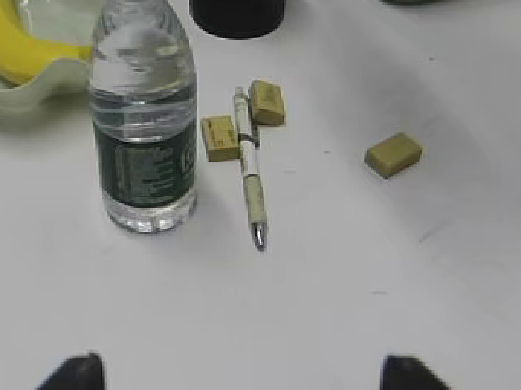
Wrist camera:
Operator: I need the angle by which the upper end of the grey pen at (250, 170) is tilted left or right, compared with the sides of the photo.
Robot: 8° left.
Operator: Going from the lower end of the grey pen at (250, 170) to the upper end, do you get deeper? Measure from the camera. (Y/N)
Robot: Y
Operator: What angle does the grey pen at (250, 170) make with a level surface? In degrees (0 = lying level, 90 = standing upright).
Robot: 1°.
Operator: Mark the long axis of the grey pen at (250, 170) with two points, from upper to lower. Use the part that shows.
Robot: (239, 87) and (261, 251)
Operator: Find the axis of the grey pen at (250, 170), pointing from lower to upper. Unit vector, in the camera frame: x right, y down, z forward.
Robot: x=-0.11, y=-0.74, z=0.66
